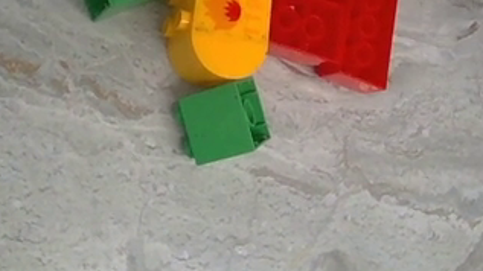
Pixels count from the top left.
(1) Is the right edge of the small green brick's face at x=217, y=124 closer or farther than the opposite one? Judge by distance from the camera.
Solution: Closer.
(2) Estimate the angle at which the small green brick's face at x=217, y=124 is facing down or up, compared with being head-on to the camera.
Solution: Down by 11 deg.
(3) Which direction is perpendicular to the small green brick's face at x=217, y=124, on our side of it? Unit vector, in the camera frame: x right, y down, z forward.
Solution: (-0.31, 0.20, -0.93)
